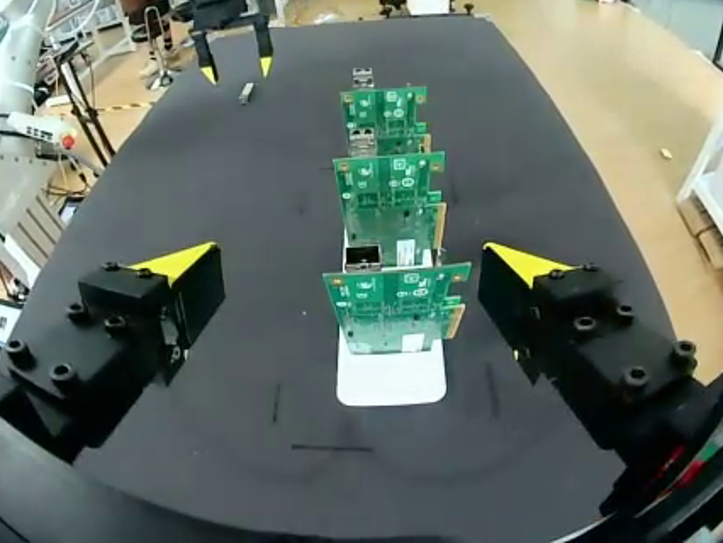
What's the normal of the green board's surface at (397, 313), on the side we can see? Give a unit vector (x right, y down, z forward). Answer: x=-0.02, y=0.85, z=-0.52
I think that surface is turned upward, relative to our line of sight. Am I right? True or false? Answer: False
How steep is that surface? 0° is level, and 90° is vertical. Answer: 89 deg
